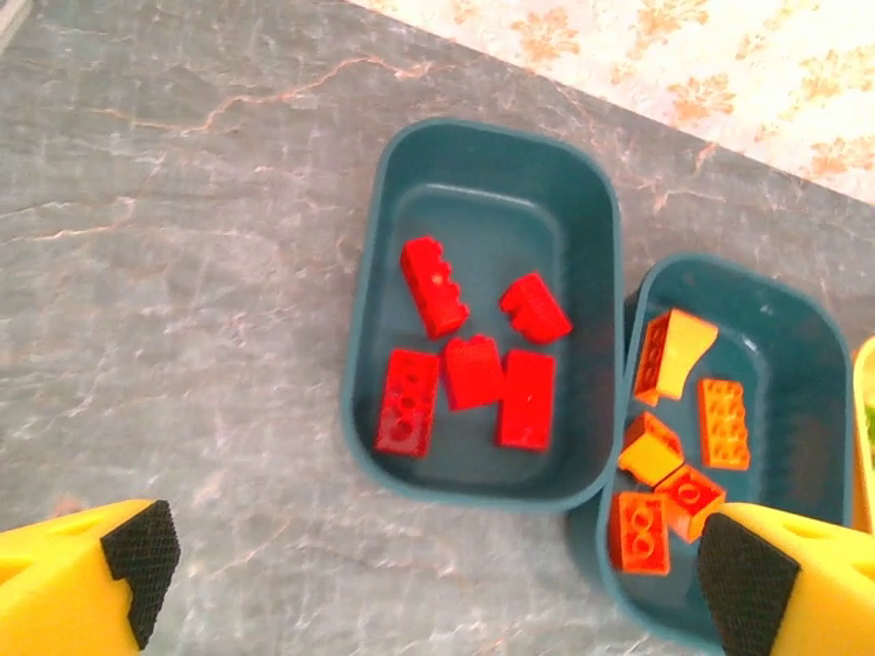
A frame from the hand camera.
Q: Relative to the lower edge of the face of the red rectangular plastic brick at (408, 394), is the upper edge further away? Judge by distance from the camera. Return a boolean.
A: true
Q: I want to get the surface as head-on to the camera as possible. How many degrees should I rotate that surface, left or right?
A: turn it left by 10 deg
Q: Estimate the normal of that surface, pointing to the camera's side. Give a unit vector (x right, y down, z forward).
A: (0.22, -0.27, -0.94)
